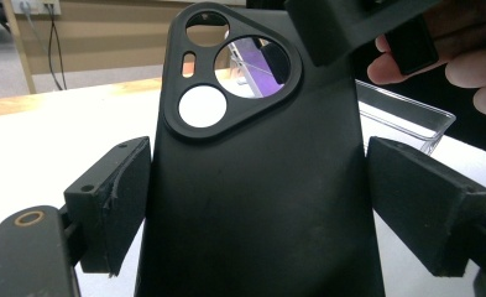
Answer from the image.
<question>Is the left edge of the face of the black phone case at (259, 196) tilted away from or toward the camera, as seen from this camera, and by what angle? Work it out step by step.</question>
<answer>Normal (right, down, forward): [0.04, -0.29, -0.96]
Result: 6° toward</answer>
